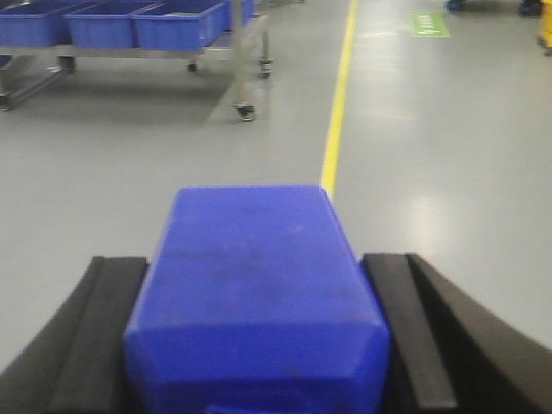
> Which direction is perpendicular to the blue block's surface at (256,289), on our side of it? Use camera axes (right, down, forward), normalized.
[-0.02, -0.87, -0.50]
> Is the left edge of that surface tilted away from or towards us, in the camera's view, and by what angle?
Away from us by 3°.
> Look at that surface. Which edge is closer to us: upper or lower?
The lower edge.
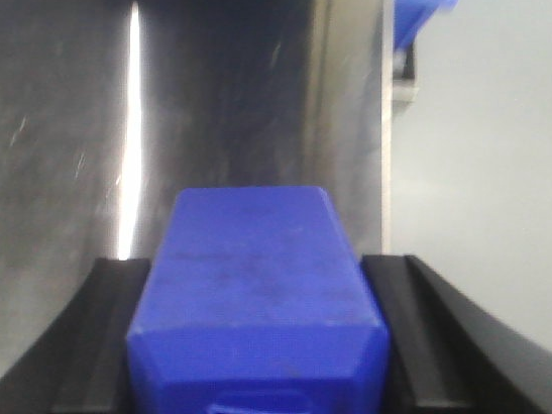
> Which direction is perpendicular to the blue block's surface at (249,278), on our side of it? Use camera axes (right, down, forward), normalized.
[-0.03, -0.92, -0.39]
